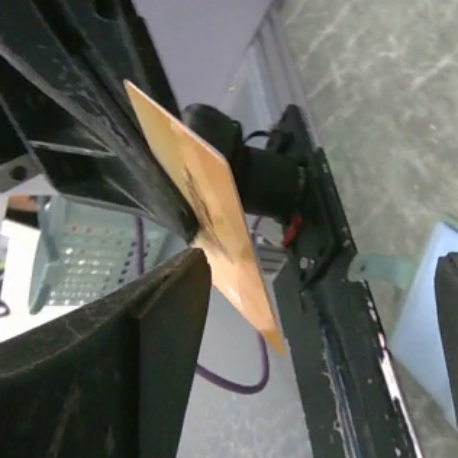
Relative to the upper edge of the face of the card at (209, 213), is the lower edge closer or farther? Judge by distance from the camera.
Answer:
farther
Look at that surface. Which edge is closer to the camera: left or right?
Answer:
right
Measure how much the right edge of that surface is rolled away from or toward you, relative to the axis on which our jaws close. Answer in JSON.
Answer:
{"direction": "toward", "degrees": 48}
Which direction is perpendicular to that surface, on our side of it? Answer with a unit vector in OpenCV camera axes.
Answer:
x=-0.82, y=0.51, z=-0.27
